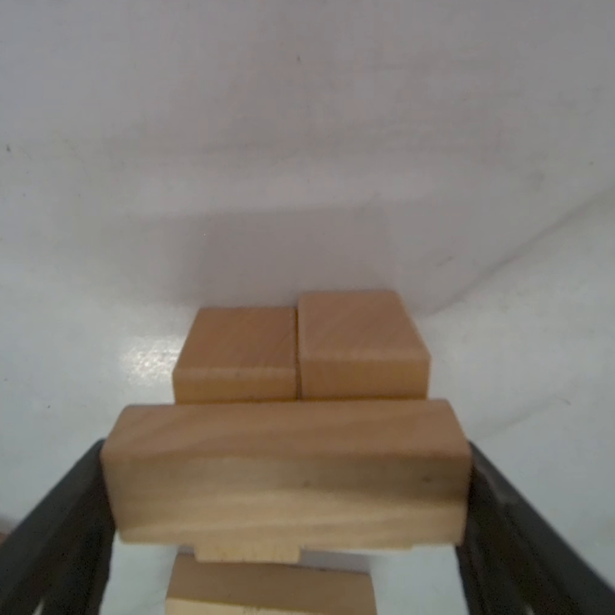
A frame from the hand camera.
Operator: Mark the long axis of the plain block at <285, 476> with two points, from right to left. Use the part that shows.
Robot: <474, 475> and <96, 478>
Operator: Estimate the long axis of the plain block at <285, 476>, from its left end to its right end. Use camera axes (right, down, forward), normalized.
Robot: x=1.00, y=-0.04, z=-0.02
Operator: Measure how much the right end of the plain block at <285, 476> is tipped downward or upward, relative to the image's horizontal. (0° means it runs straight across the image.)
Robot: 0°
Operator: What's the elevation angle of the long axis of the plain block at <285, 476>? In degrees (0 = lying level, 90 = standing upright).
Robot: 2°
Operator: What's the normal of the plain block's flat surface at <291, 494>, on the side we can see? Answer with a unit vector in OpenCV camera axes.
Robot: x=0.00, y=0.44, z=-0.90
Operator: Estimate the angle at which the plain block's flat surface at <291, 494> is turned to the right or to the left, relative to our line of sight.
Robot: 3° left
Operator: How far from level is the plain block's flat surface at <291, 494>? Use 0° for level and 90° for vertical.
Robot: 3°
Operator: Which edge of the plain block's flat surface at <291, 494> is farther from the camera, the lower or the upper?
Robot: lower
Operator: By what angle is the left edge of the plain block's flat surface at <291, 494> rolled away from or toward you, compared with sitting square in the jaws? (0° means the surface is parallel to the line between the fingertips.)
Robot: 4° away
